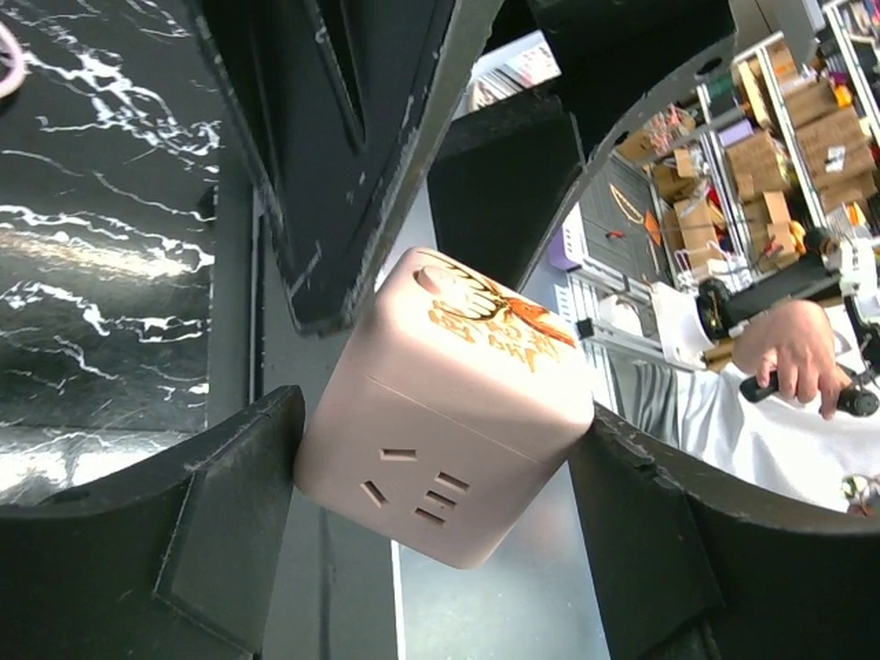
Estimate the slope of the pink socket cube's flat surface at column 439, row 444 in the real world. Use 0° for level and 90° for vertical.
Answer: 67°
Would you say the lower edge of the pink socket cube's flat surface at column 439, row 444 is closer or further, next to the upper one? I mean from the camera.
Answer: further
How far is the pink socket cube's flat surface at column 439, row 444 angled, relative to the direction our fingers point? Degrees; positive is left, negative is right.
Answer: 7
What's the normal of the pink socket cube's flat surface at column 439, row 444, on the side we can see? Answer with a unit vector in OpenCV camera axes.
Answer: (-0.11, 0.43, -0.90)
